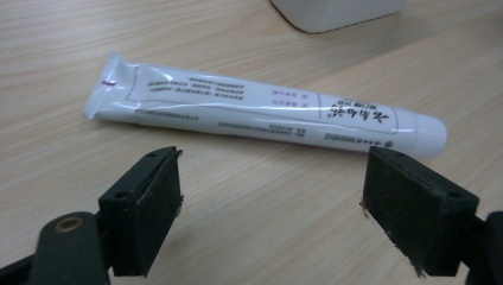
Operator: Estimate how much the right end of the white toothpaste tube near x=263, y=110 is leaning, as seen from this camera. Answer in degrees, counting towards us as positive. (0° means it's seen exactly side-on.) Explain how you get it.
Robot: Ends: right x=446, y=137; left x=86, y=85
Axis, left to right (right, down, forward): (0.99, 0.14, 0.04)
Result: -6
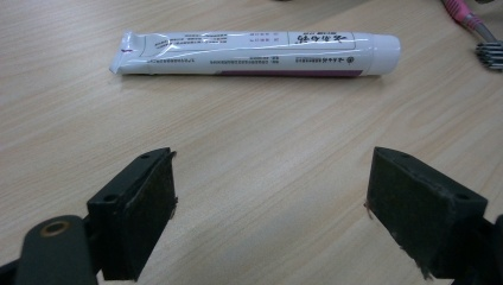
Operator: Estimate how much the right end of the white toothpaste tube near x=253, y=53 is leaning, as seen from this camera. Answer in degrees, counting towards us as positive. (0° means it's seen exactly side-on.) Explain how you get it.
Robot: Ends: right x=399, y=54; left x=108, y=54
Axis, left to right (right, down, forward): (1.00, 0.01, -0.03)
Result: 2
